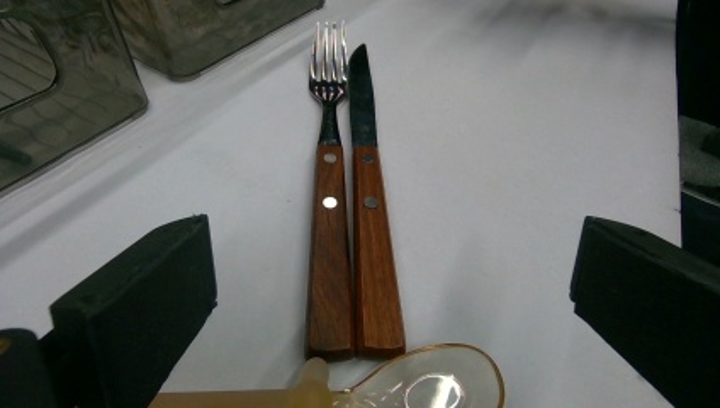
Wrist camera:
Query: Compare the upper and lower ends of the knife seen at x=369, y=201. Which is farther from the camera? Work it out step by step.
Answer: Ends: upper x=357, y=45; lower x=380, y=357
Axis, lower to upper (right, down, forward): x=-0.04, y=-0.74, z=0.67
Result: upper
